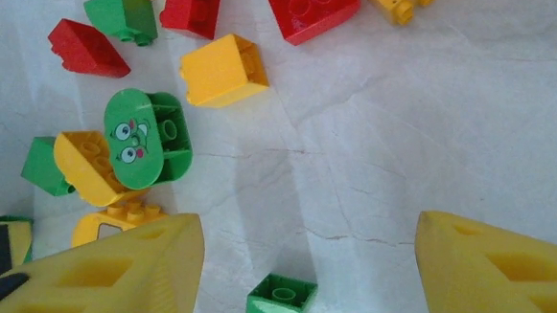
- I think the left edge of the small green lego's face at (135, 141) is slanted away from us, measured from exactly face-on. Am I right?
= yes
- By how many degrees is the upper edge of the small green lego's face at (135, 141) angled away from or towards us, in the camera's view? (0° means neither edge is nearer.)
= 2 degrees towards
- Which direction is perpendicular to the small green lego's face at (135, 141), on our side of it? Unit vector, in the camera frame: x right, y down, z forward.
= (-0.36, 0.08, -0.93)
